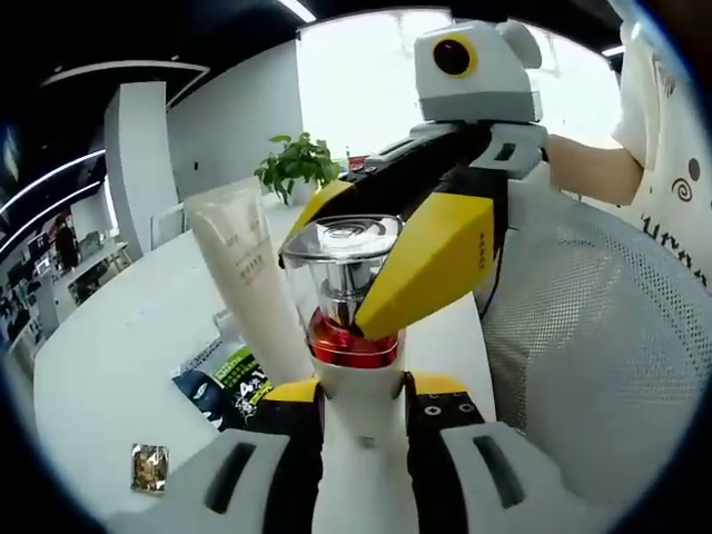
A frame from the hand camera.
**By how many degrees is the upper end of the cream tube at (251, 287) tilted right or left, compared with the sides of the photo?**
Left by 21°

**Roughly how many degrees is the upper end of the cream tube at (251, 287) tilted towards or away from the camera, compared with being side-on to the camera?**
Towards by 28°

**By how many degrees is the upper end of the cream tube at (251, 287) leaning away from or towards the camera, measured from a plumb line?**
Away by 3°

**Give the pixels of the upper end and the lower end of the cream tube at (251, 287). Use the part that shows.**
(221, 186) and (297, 383)

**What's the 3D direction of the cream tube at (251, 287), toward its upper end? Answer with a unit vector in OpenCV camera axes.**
[-0.16, -0.89, -0.42]

